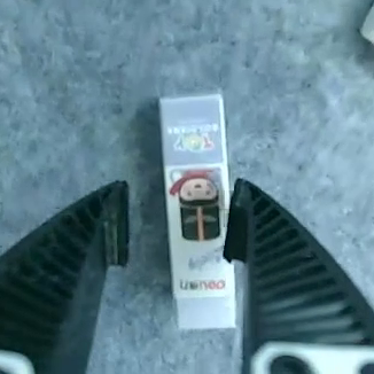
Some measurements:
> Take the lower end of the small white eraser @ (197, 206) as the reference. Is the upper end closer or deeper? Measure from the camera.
Closer
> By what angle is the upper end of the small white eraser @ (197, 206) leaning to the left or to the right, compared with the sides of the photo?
3° to the left
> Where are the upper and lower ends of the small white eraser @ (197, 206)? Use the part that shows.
(191, 94) and (204, 329)
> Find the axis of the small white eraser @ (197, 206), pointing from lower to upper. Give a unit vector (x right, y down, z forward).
x=-0.05, y=-0.97, z=-0.22
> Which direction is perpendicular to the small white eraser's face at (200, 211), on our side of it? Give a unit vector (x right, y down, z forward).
x=-0.04, y=0.22, z=-0.97
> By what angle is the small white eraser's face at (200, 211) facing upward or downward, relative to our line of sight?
16° downward
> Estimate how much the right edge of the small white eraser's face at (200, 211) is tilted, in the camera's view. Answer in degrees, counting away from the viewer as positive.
-1
